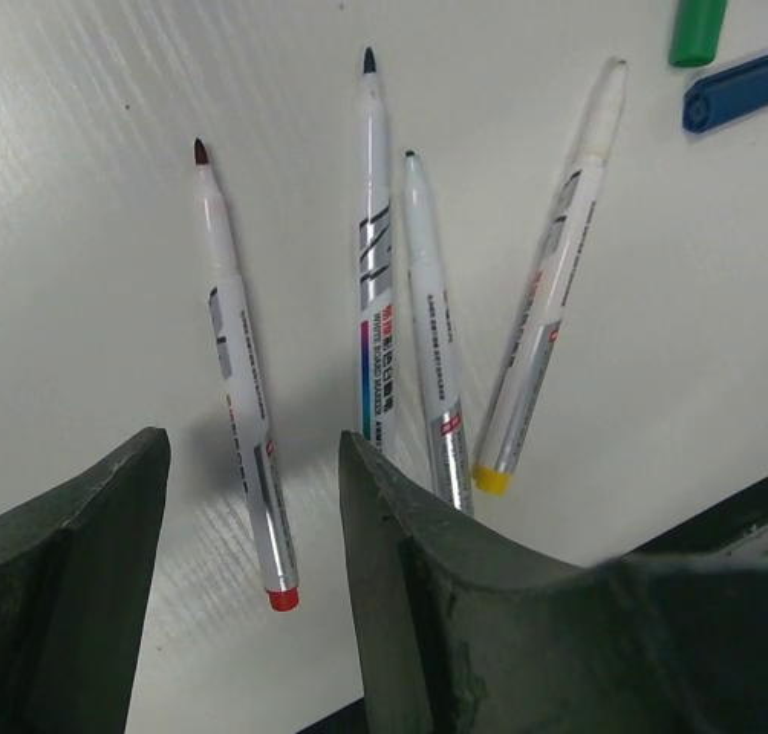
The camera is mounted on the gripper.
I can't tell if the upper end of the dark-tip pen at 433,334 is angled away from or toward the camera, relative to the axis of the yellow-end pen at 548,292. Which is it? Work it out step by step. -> Ends: upper 410,151; lower 455,515
Axis, lower to upper (right, down, forward): (-0.13, -0.97, -0.19)
Other ends: upper 622,60; lower 484,492
Other axis, lower to upper: (0.27, -0.96, -0.08)
Result: Toward
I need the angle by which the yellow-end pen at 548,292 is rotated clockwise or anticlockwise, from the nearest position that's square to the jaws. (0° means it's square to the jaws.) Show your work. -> Ends: upper 622,60; lower 484,492
Axis, lower to upper (right, down, forward): (0.27, -0.96, -0.08)
Fingers: (-0.10, -0.76, 0.64)
Result: Clockwise by 20°
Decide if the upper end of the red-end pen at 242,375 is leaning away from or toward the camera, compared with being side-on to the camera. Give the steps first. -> Ends: upper 200,137; lower 285,611
Axis, lower to upper (right, down, forward): (-0.13, -0.97, -0.21)
Result: Toward
